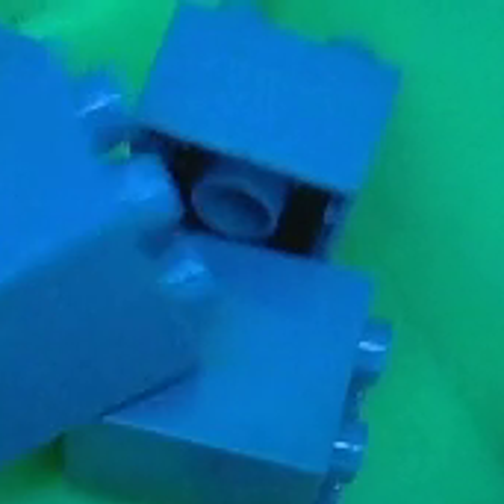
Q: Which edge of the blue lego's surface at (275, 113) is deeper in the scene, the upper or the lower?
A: upper
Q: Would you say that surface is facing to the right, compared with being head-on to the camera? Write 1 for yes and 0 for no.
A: 1
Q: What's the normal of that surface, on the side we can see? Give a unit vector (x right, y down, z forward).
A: (0.13, -0.35, -0.93)
